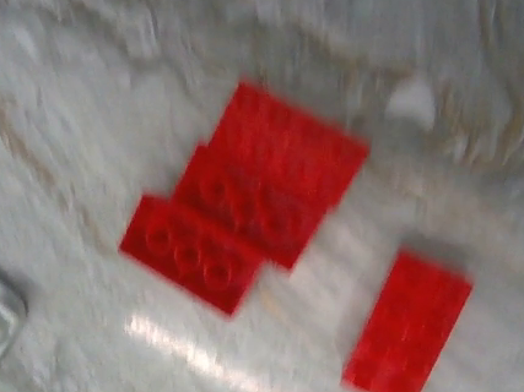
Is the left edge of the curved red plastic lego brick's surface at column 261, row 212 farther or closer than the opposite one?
Farther
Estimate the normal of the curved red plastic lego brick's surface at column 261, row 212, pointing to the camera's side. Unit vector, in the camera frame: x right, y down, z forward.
x=-0.24, y=0.00, z=-0.97
